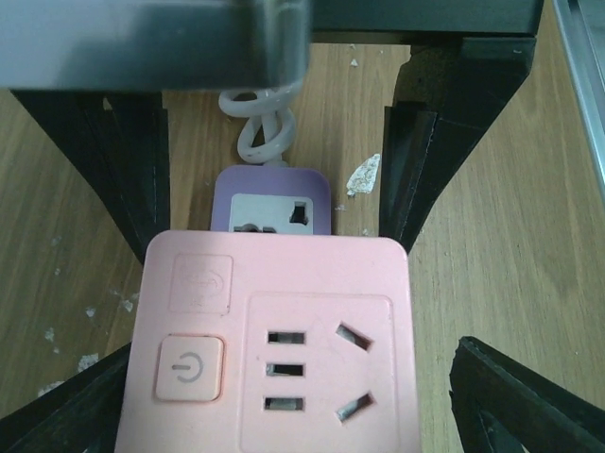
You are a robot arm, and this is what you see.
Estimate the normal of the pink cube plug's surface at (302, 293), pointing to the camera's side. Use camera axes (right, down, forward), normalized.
(0.06, -0.35, -0.93)
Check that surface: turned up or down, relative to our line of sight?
Up.
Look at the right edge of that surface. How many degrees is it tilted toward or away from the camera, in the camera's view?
4° away.
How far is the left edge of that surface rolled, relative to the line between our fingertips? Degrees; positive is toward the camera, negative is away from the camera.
4
